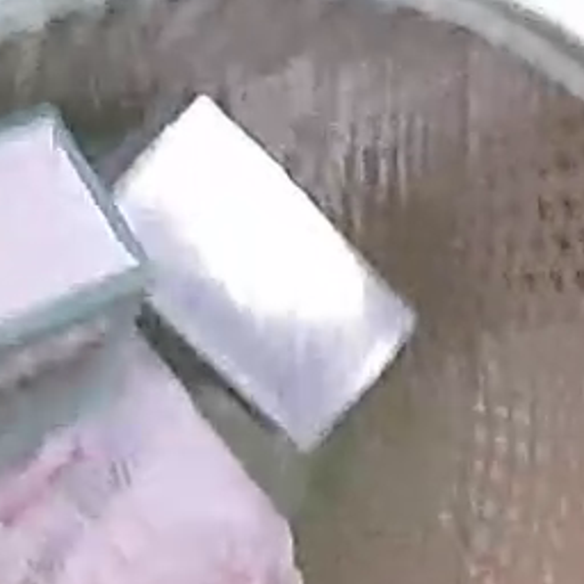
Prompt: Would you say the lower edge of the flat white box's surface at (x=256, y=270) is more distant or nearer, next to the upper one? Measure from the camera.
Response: More distant.

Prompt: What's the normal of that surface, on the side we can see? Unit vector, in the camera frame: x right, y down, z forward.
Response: x=0.28, y=0.36, z=-0.89

